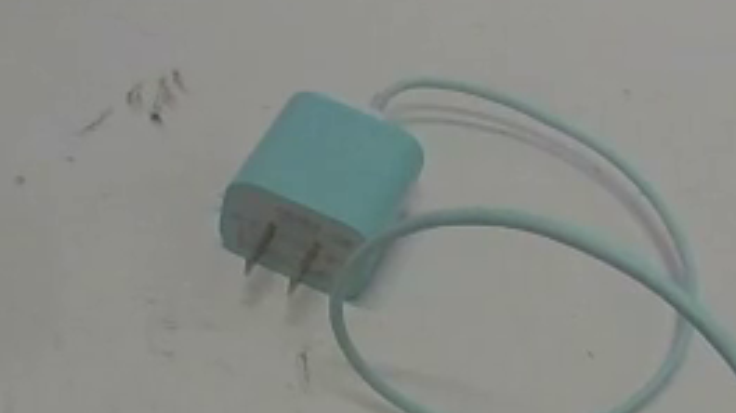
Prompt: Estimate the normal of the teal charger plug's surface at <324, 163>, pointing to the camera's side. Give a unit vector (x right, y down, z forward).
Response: (0.21, -0.70, -0.68)

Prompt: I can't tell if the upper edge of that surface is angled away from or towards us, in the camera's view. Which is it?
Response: Away from us

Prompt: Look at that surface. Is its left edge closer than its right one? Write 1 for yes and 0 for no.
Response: 1

